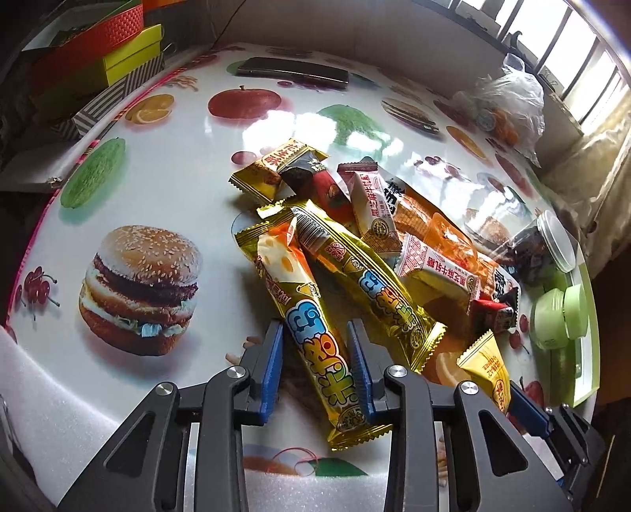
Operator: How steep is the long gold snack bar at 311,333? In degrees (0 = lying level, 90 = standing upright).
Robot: 1 deg
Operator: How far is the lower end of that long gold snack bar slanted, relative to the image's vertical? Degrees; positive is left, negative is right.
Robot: -23
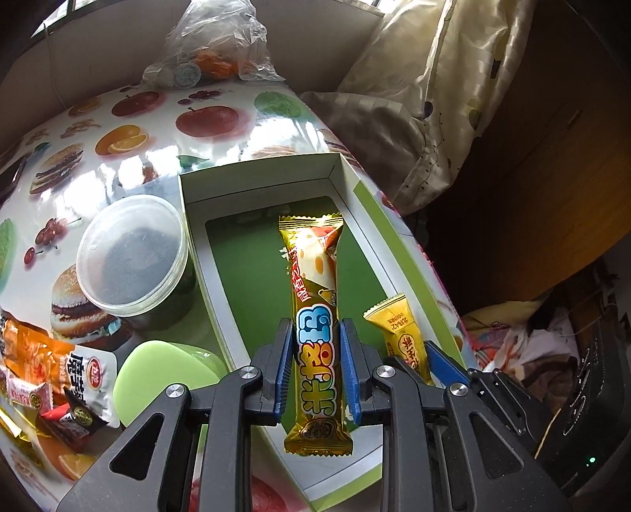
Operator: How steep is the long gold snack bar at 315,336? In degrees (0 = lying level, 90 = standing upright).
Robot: 9 deg
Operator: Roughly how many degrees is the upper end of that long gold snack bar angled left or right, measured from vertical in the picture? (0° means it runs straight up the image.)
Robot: 3 deg left
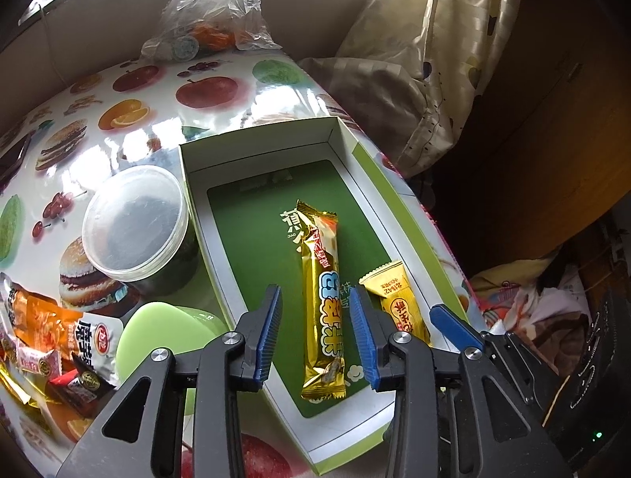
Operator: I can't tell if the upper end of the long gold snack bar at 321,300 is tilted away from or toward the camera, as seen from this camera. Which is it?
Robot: Away
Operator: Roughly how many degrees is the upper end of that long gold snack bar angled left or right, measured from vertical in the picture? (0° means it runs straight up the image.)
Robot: 1 deg left
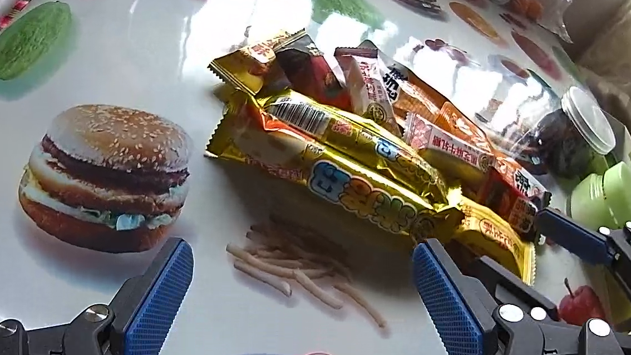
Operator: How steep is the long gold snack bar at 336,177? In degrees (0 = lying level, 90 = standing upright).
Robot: 0 deg
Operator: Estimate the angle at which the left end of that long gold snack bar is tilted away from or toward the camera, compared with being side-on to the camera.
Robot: 5 deg toward
